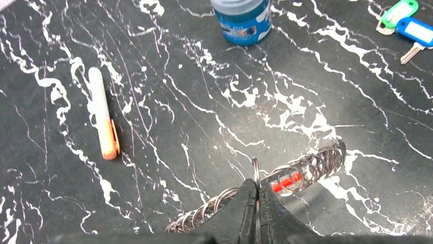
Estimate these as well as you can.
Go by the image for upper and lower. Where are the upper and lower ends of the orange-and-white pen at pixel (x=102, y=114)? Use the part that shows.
(x=92, y=67) and (x=113, y=159)

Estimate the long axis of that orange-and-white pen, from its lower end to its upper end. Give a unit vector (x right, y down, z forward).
[-0.30, -0.85, 0.44]

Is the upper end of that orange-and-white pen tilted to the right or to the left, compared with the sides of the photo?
Left.

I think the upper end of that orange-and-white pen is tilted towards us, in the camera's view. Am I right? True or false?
False.

